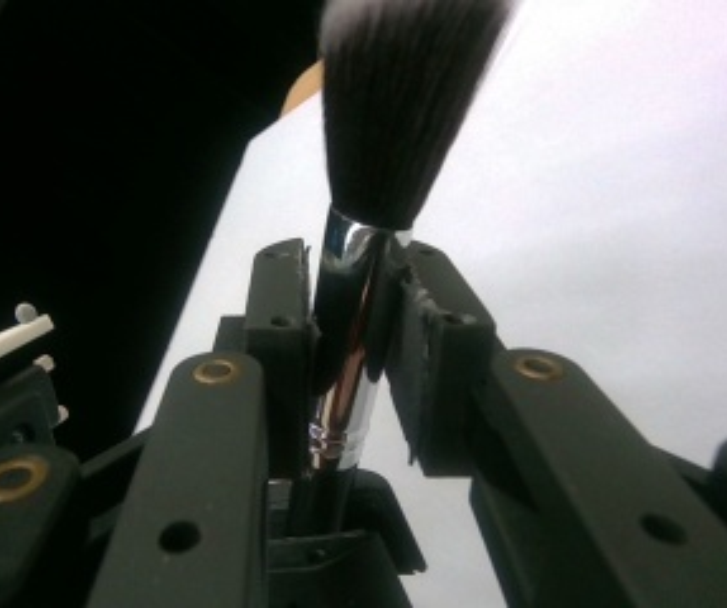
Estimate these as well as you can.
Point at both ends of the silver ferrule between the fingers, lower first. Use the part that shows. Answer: column 336, row 472 and column 358, row 213
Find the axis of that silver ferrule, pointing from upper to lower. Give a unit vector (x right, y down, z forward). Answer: x=-0.09, y=0.93, z=0.35
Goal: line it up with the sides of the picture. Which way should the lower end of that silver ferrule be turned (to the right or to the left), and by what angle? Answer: Turn it right by 5 deg.
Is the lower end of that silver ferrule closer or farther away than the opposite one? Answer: Farther away.
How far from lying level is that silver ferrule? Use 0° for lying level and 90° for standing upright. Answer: 33 deg.
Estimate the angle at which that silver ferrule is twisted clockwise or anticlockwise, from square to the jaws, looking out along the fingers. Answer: Clockwise by 2 deg.
